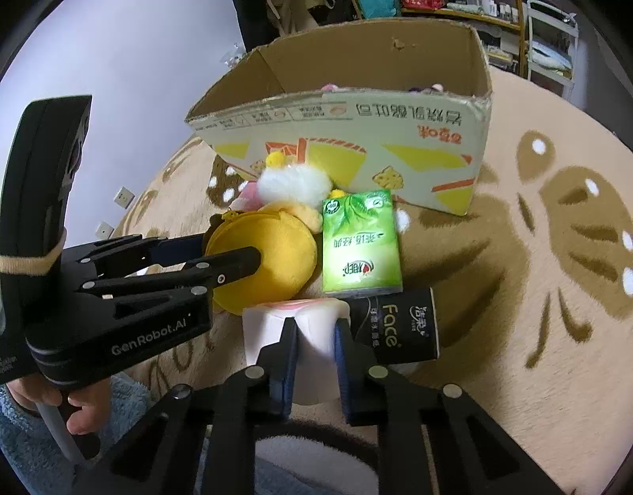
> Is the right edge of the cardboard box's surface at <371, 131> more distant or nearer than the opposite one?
nearer
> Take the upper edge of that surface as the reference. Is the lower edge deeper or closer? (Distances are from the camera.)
deeper
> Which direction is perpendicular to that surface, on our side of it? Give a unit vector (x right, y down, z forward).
x=-0.36, y=0.90, z=-0.23
